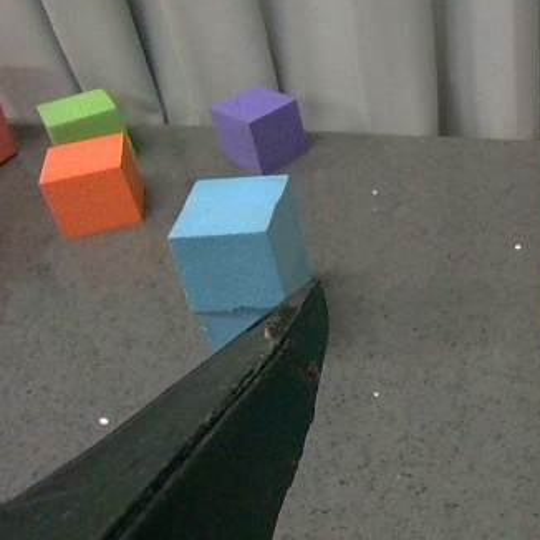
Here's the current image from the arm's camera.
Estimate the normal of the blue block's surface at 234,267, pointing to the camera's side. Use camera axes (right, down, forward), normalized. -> [-0.18, 0.64, -0.75]
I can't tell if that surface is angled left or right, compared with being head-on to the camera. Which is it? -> Left.
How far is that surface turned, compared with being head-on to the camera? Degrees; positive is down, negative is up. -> 41
